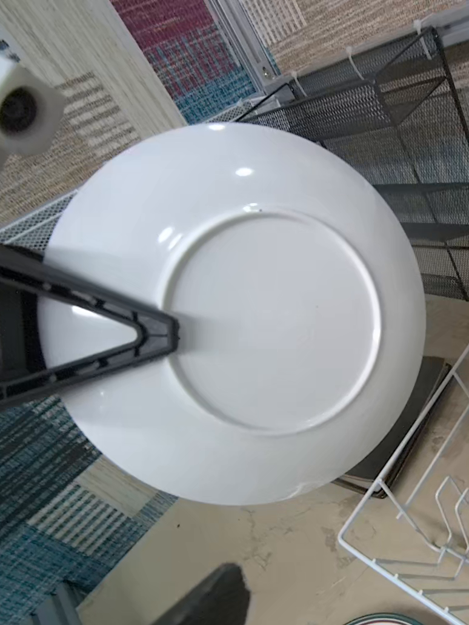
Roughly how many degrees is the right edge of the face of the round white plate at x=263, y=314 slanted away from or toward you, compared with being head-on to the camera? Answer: 0°
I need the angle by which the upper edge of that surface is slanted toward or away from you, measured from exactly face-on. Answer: 1° away
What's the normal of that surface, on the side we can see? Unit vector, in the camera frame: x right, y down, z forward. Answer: x=-0.06, y=-0.02, z=-1.00
